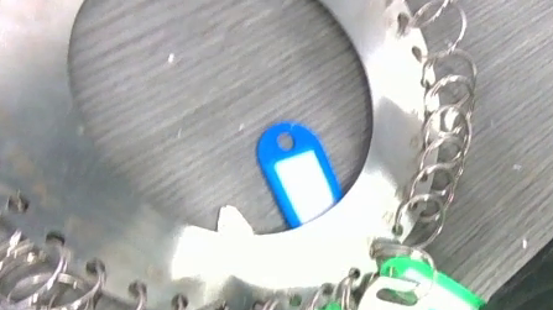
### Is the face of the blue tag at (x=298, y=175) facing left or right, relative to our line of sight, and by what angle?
16° right

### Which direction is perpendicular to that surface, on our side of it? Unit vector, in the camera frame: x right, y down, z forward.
x=0.24, y=-0.16, z=-0.96

